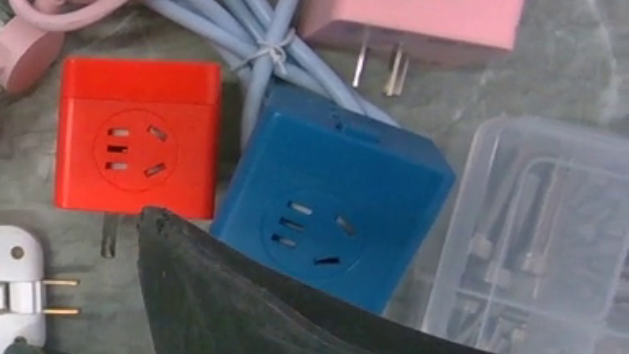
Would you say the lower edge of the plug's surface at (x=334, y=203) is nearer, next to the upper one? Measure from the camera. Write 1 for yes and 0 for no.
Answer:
0
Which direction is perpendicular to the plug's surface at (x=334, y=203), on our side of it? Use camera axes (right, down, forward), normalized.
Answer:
(0.08, 0.25, -0.97)
